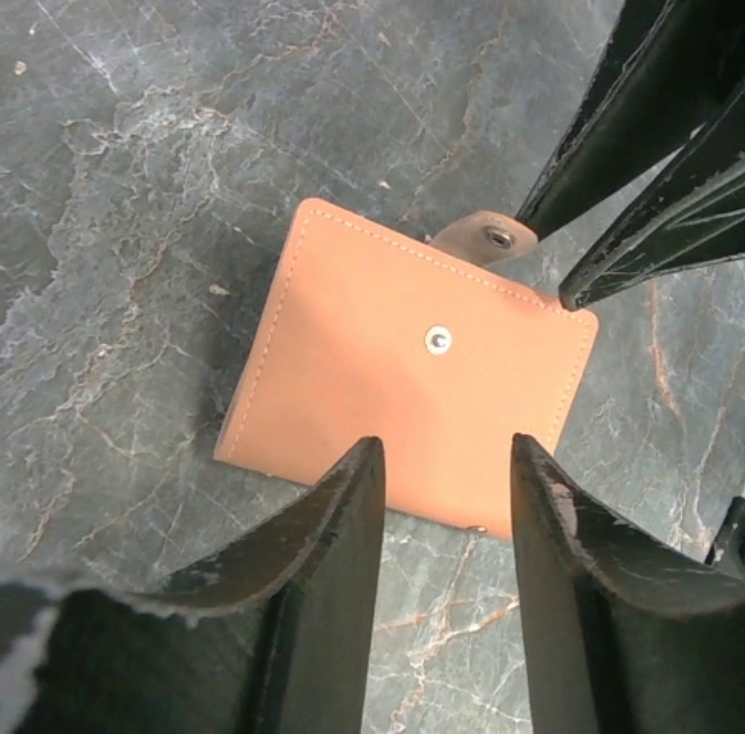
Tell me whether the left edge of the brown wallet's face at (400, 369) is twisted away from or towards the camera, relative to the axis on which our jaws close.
Towards the camera.

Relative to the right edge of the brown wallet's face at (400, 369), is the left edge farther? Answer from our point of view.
No.

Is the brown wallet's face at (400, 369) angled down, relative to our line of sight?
Yes.

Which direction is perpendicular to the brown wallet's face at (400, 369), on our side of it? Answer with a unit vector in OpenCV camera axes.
x=0.32, y=0.16, z=-0.93

